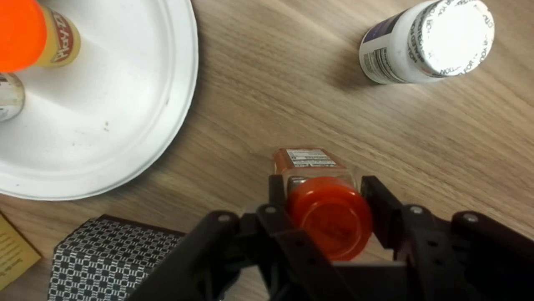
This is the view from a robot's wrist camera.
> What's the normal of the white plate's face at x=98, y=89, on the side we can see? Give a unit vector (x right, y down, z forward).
[0.02, 0.18, -0.98]
